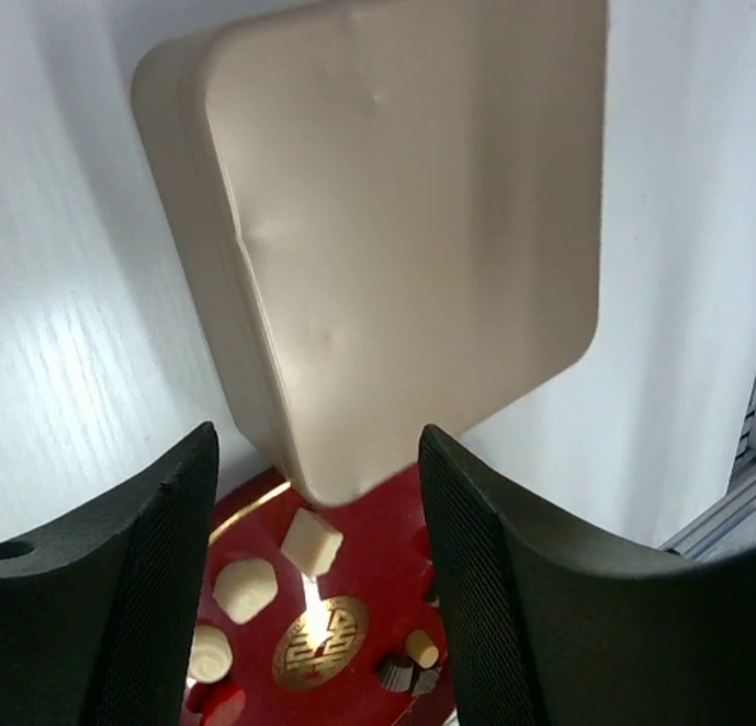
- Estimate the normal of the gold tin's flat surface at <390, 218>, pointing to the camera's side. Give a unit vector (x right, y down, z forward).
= [0.58, 0.33, -0.75]
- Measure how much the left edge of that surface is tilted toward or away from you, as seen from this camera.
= 37° toward.
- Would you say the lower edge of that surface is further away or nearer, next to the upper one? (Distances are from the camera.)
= Further away.
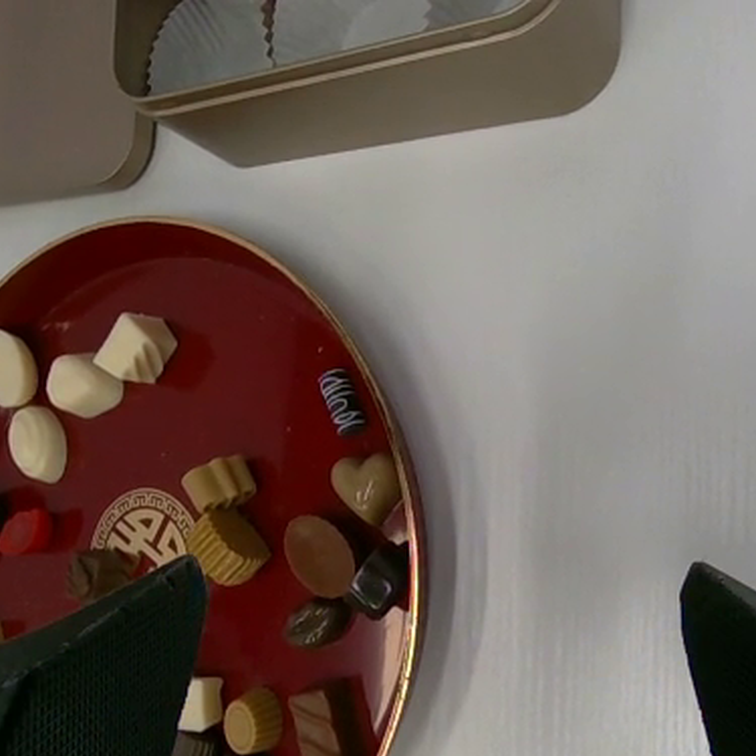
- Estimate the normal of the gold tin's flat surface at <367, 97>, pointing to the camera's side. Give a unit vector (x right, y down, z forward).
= [-0.05, 0.99, -0.16]
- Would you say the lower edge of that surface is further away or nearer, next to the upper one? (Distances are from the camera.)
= Further away.
